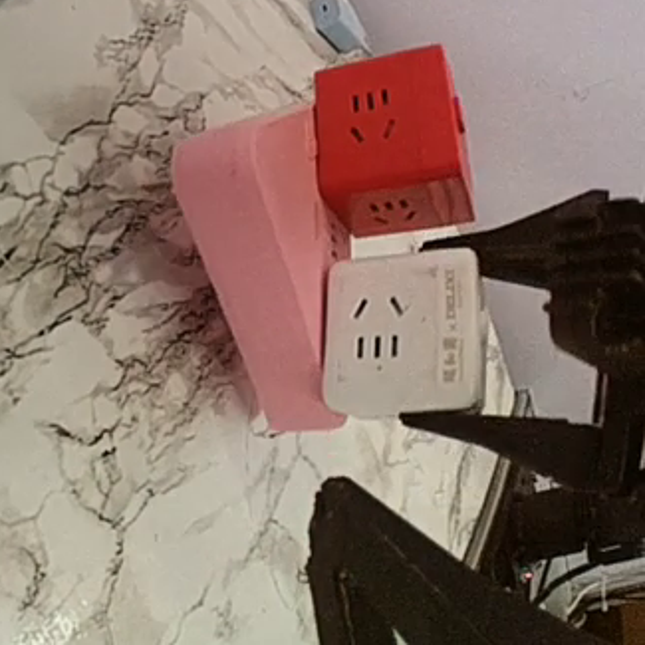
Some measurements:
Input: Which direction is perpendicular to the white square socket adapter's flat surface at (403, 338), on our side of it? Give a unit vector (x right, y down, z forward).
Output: [-0.28, -0.22, -0.94]
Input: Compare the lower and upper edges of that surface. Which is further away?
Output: Upper
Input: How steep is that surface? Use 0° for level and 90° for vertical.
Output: 76 degrees
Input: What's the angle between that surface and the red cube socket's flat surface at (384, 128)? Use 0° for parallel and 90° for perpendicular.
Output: 3 degrees
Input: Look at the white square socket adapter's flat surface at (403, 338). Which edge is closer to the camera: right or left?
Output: Right
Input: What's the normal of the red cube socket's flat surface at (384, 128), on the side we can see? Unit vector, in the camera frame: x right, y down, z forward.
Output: [-0.26, -0.26, -0.93]
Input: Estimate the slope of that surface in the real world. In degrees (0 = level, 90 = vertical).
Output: 75 degrees
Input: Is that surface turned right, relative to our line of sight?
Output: No
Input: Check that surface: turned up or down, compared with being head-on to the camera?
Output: Up
